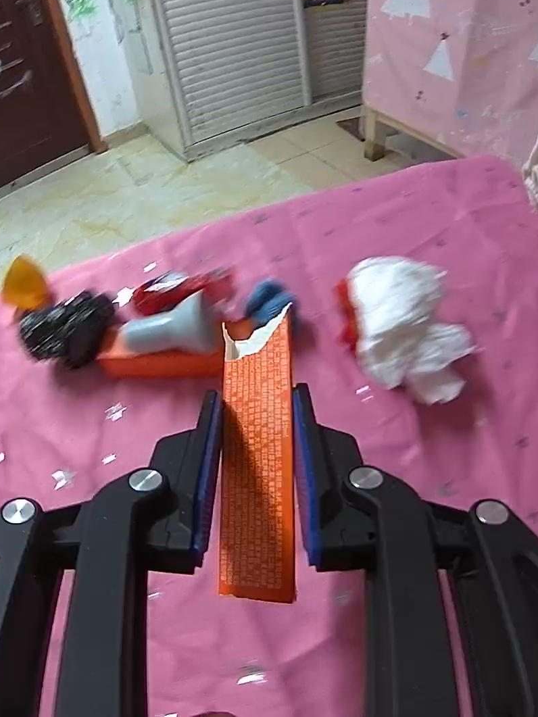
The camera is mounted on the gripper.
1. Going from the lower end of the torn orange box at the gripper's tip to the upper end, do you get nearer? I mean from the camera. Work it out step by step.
Ends: upper (259,309); lower (257,603)
Axis, lower to upper (right, down, forward): (-0.01, -0.79, 0.61)
Result: No
